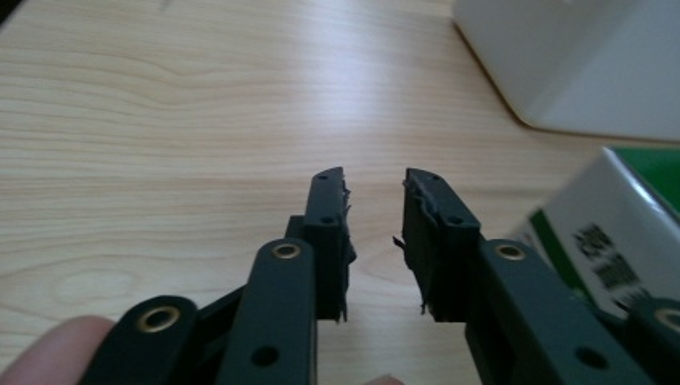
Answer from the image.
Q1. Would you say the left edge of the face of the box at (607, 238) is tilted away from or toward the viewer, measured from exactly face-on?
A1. Away from the viewer

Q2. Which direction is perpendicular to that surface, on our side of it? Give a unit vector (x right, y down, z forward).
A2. [-0.98, -0.03, -0.22]

